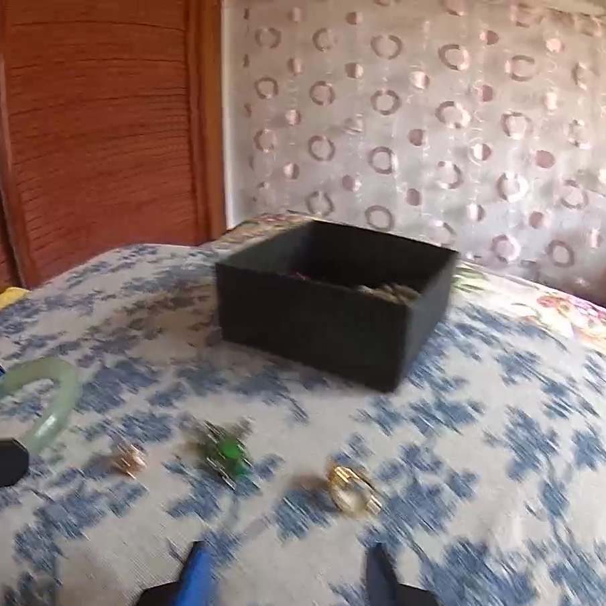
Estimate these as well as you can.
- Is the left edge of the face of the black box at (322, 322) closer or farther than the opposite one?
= Farther.
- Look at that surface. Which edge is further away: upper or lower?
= Lower.
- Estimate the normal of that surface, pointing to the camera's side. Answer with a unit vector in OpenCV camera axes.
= x=-0.50, y=0.37, z=-0.78
